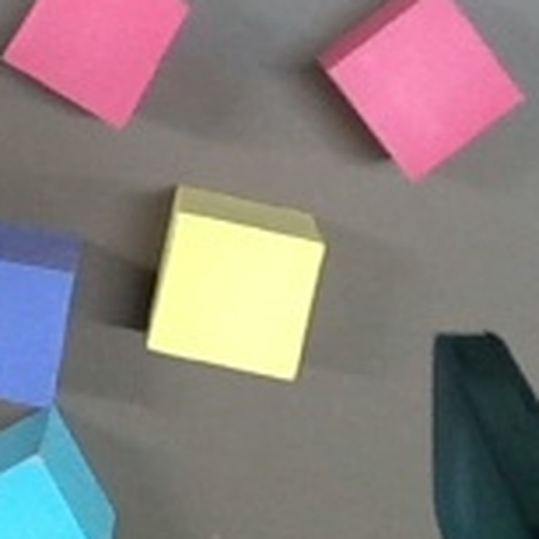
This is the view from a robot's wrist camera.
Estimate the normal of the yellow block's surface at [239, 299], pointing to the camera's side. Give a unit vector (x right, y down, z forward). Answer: x=0.07, y=0.24, z=-0.97
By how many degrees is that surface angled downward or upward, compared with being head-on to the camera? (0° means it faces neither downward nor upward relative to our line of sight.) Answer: Down by 15 degrees
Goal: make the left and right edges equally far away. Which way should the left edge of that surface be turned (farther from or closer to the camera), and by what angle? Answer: Turn it farther from the camera by 3 degrees
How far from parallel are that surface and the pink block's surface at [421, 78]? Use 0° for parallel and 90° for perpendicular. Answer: 1 degree
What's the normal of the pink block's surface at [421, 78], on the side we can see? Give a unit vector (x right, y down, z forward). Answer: x=0.05, y=0.24, z=-0.97
